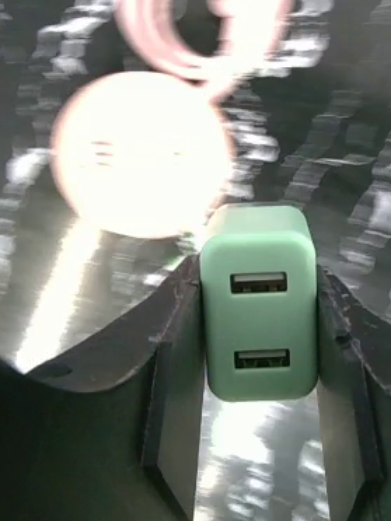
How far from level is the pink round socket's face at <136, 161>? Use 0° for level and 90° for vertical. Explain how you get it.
Normal (right, down, forward): [0.04, 0.04, -1.00]
Up: [0.01, 0.12, -0.99]
Result: 5°

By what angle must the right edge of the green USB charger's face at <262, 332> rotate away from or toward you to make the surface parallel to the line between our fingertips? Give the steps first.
Normal (right, down, forward): [-0.13, 0.18, -0.98]
Line between the fingertips: [0.99, 0.02, -0.13]
Result: 0°

